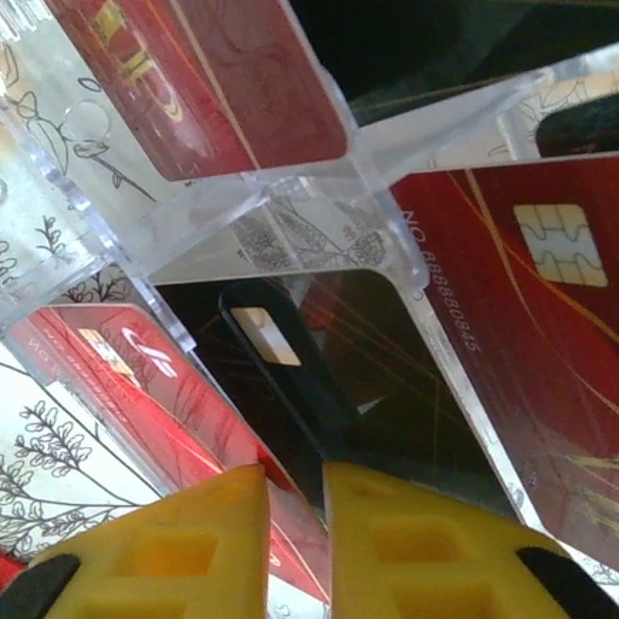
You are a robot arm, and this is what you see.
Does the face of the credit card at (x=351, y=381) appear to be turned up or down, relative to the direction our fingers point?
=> Down.
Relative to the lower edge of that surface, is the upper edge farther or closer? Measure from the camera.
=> Closer.
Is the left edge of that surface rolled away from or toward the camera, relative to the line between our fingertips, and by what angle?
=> Away from the camera by 29°.
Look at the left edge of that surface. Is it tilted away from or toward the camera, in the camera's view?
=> Away from the camera.
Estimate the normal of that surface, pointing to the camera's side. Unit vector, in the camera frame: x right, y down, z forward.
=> x=-0.45, y=0.61, z=-0.65
